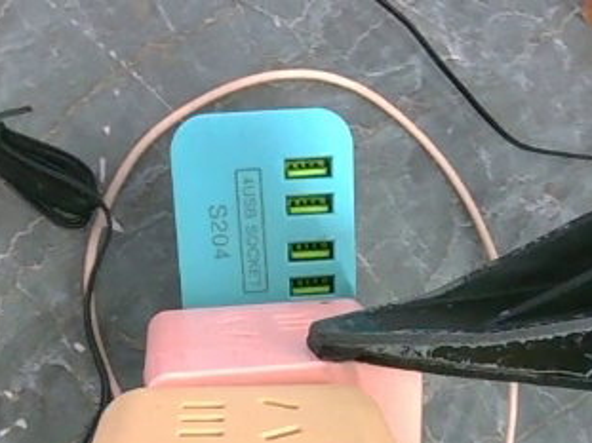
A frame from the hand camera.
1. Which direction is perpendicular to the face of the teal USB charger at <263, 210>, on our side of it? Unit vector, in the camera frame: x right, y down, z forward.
(0.11, 0.08, -0.99)
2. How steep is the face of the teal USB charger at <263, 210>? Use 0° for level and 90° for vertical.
20 degrees
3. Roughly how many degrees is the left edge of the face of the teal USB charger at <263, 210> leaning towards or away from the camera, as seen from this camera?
4 degrees towards the camera
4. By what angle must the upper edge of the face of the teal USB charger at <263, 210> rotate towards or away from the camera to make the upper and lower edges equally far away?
turn it 4 degrees away from the camera
